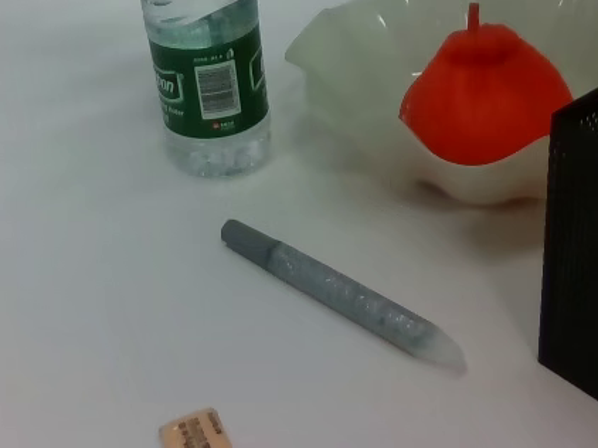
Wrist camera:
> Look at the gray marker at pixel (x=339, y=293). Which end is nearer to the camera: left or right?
right
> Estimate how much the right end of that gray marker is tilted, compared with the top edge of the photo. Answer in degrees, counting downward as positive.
29
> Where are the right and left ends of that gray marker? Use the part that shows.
(x=466, y=364) and (x=222, y=227)
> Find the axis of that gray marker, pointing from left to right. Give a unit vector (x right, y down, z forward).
x=0.74, y=0.37, z=-0.57
